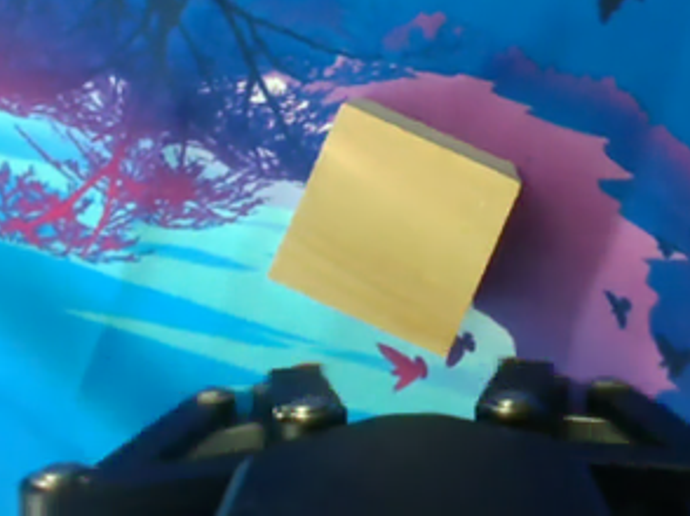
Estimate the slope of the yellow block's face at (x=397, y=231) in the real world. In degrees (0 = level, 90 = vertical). 3°.
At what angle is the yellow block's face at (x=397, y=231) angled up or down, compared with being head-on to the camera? 6° down.
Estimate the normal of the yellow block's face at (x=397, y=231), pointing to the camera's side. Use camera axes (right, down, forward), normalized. [-0.16, 0.13, -0.98]
